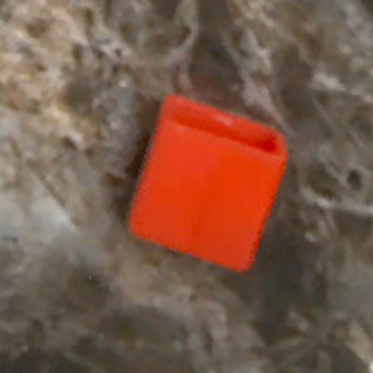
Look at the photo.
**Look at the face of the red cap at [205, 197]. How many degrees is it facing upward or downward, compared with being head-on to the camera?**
32 degrees downward

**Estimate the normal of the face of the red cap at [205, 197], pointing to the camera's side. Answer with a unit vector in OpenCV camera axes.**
[-0.03, 0.52, -0.86]

